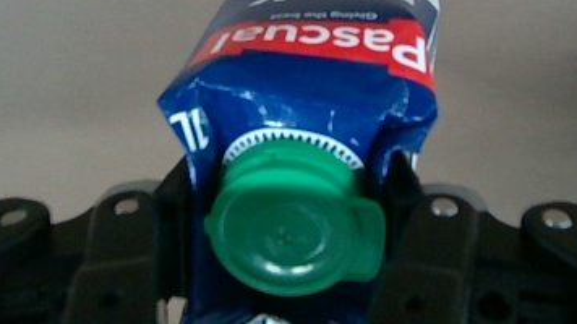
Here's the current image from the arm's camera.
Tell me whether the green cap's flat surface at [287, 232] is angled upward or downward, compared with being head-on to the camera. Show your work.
Normal (right, down, forward): x=-0.07, y=0.42, z=-0.90
Result: down

